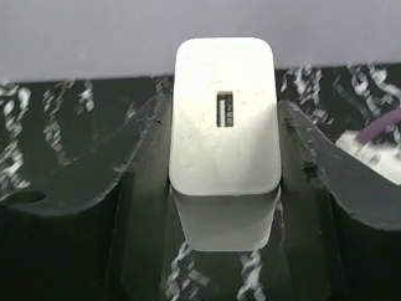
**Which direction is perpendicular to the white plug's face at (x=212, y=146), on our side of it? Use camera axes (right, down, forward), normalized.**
x=-0.04, y=-0.36, z=-0.93

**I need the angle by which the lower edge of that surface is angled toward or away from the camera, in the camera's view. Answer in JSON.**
{"direction": "toward", "degrees": 22}

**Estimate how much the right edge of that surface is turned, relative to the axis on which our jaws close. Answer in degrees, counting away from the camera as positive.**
0

